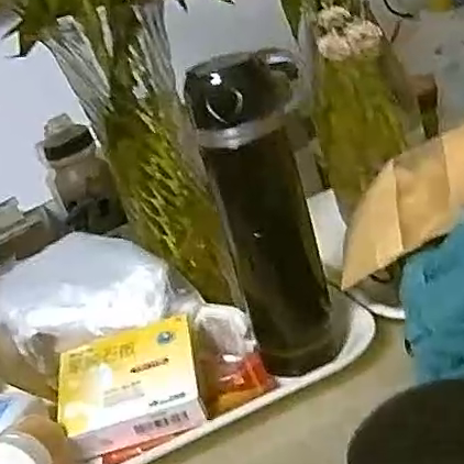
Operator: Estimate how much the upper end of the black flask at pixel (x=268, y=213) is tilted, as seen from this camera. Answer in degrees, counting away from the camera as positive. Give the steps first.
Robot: Ends: upper (x=227, y=54); lower (x=306, y=374)
Axis, lower to upper (right, down, forward): [-0.24, -0.90, -0.37]
Result: -22
